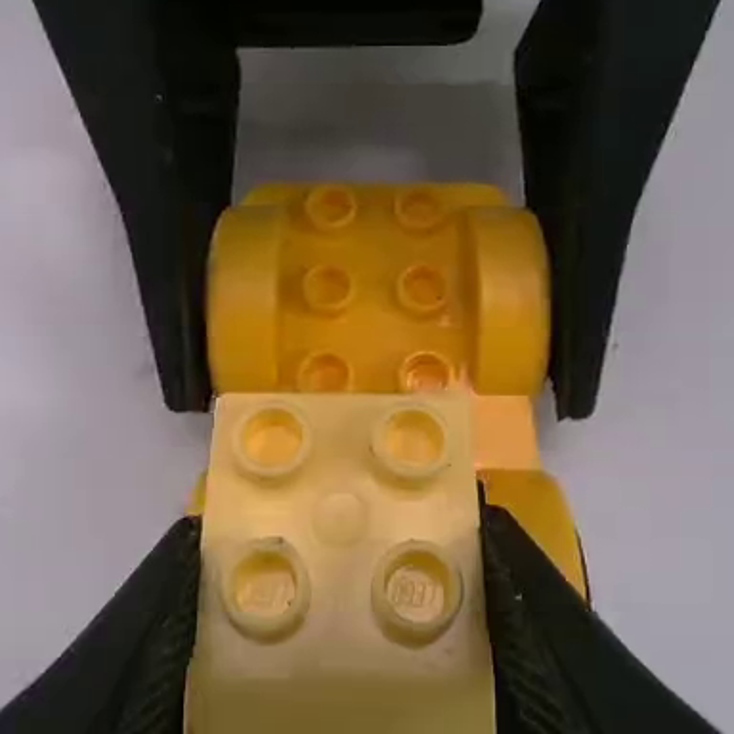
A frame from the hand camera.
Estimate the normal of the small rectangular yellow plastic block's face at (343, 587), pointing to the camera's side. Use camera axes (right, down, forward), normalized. [-0.03, -0.35, -0.94]
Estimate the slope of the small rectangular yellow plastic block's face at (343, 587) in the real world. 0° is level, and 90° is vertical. 3 degrees
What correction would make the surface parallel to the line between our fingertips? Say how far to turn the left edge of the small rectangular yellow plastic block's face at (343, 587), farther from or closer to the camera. turn it 4 degrees closer to the camera
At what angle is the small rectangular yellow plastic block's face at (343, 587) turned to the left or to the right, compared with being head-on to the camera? 4 degrees left
